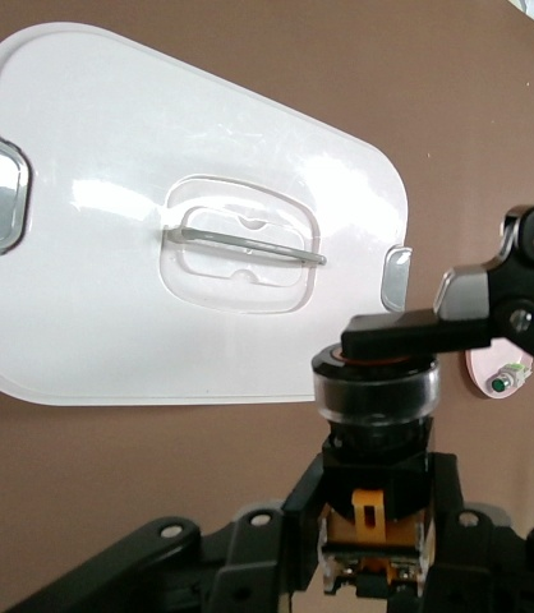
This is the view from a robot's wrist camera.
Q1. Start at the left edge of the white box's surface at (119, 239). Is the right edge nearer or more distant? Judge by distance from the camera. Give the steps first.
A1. Normal (right, down, forward): x=0.45, y=0.07, z=-0.89
Result: more distant

